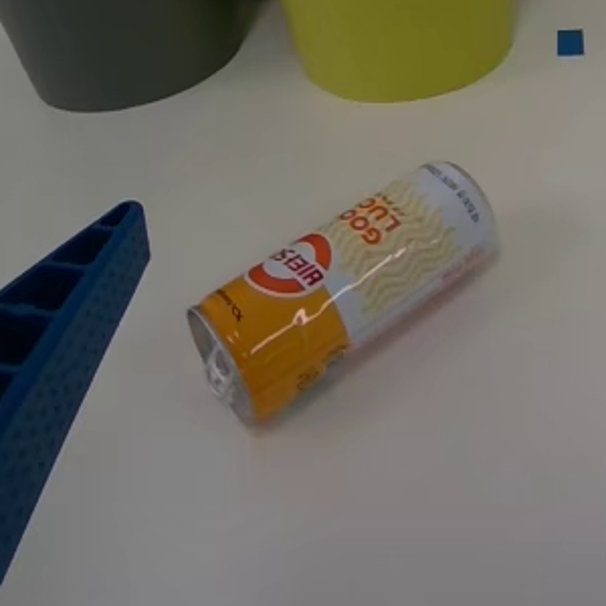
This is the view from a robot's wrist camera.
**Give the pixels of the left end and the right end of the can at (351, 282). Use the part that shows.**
(208, 381) and (482, 192)

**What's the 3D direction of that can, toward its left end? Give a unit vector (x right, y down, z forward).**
(-0.81, 0.51, -0.29)

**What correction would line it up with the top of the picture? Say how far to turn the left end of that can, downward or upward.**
Turn it up by 35°.

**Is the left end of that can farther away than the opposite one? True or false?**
False.

